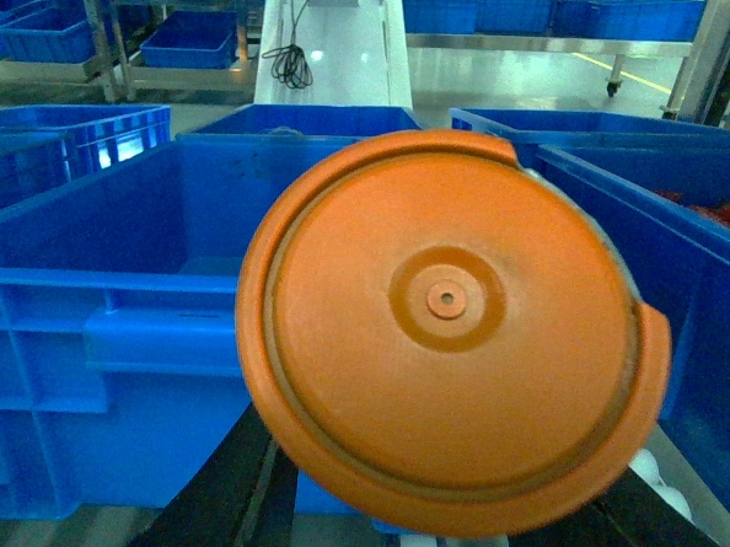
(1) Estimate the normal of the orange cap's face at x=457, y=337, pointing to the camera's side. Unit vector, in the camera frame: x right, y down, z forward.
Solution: [0.01, 0.03, -1.00]
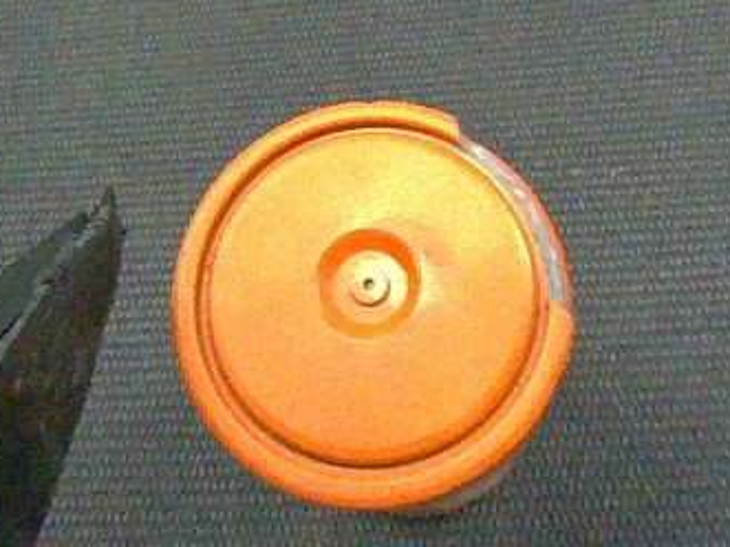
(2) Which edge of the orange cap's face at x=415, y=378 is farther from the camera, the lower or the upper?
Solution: Upper.
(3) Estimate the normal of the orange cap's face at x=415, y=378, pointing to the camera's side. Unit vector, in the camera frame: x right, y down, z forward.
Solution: [-0.08, -0.25, -0.96]
